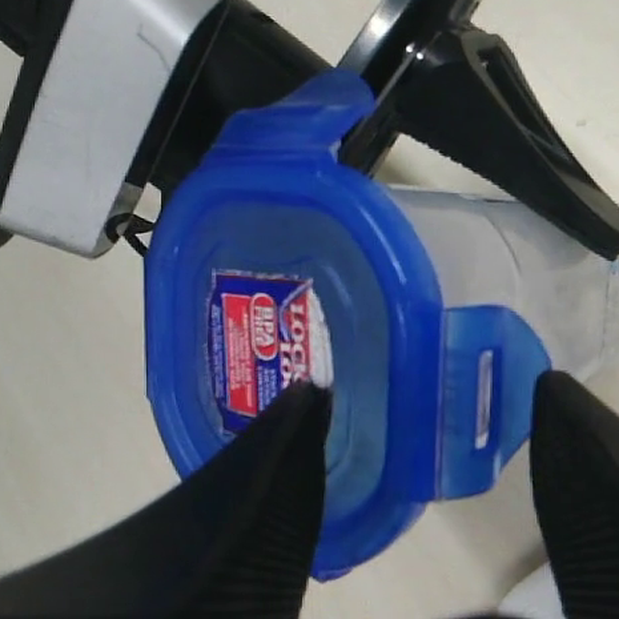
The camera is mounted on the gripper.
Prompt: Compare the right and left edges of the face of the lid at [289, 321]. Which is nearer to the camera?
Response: The right edge.

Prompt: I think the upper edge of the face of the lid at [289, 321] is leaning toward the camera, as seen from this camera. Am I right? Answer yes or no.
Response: Yes.

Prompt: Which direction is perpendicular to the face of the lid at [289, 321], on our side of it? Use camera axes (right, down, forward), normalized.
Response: x=-0.60, y=0.13, z=-0.79

